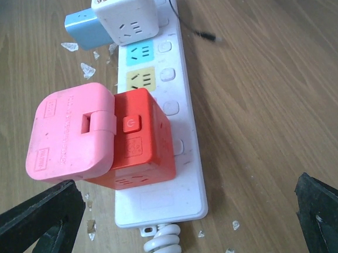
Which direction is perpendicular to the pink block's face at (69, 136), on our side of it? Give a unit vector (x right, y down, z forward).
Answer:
[-0.28, -0.37, -0.88]
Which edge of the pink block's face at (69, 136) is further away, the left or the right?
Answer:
the left edge
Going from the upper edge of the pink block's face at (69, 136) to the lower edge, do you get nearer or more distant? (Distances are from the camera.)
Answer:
nearer
